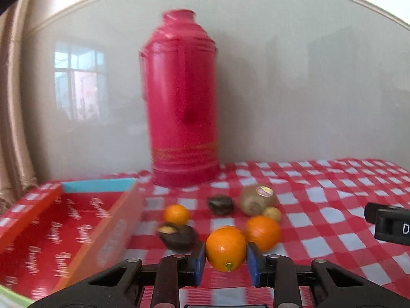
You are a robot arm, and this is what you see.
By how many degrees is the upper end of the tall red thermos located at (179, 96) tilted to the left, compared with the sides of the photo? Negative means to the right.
2
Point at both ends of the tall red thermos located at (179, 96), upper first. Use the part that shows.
(178, 8) and (185, 187)
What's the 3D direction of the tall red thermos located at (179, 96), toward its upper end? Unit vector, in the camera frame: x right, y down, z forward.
[-0.04, -0.96, -0.29]
